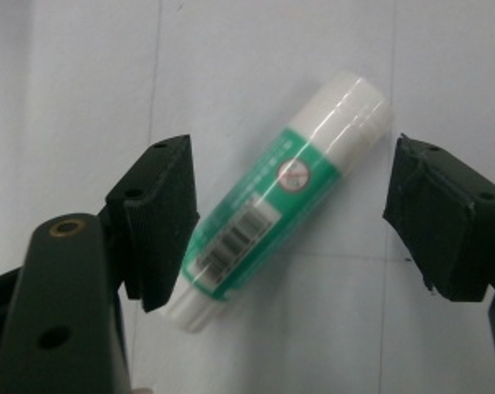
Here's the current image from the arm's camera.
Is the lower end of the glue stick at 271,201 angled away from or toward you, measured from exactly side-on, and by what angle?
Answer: Away by 4 deg
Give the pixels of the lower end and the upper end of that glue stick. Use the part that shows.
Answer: 170,319 and 372,83
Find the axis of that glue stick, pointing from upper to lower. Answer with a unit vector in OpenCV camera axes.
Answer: [-0.64, 0.76, 0.09]
